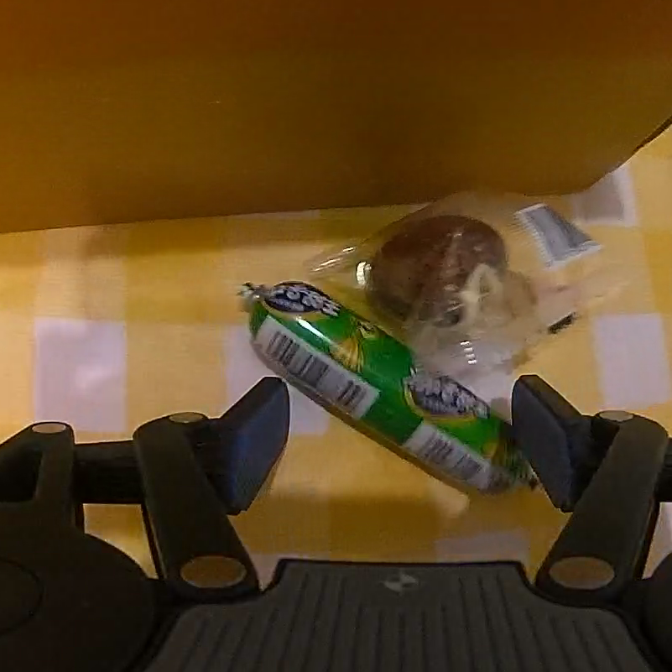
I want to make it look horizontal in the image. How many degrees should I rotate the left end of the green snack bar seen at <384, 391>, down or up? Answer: turn it 35 degrees down
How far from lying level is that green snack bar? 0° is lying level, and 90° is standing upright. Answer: 0 degrees
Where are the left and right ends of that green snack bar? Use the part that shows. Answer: <244, 289> and <527, 486>
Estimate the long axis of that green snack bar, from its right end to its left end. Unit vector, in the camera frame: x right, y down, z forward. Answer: [-0.81, -0.58, 0.00]
